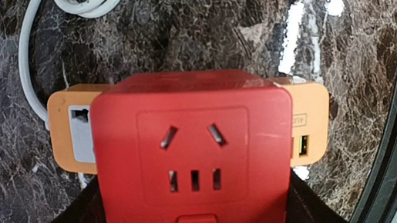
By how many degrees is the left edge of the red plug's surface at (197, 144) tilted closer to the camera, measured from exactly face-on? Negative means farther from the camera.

3

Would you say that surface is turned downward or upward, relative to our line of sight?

Downward.

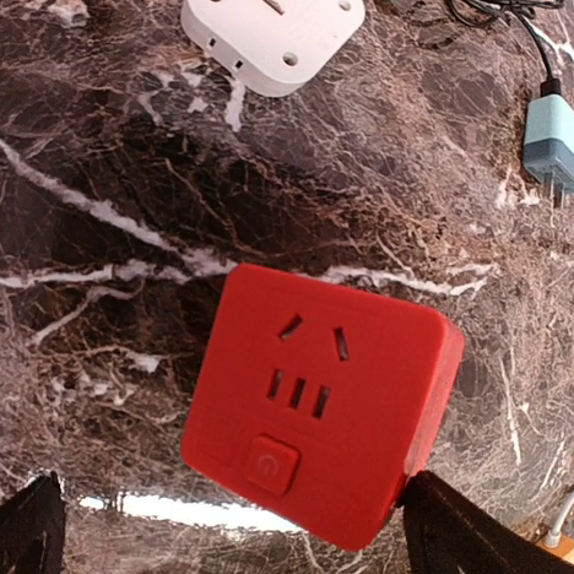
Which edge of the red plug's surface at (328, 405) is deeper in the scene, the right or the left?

The left edge.

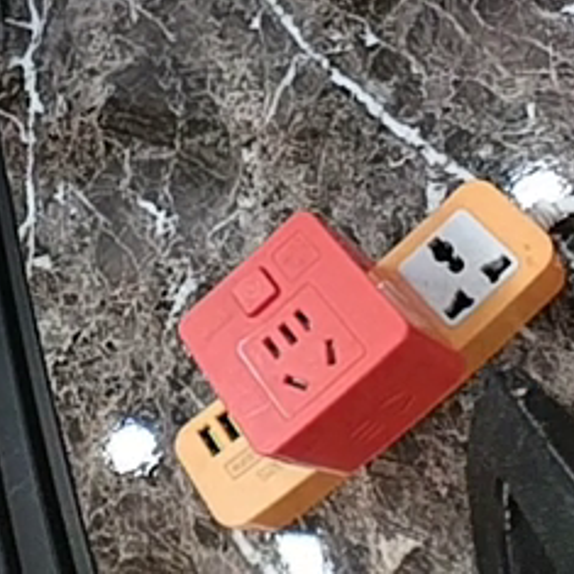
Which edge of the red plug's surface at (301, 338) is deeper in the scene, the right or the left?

The left edge.

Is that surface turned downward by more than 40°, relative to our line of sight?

No.

